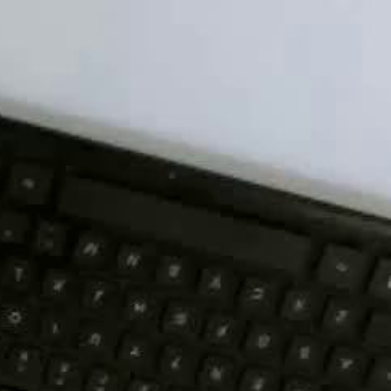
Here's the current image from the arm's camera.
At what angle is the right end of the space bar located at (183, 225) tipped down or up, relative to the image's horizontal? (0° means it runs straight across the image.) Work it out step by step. Ends: right (310, 259); left (62, 192)
Result: 15 degrees down
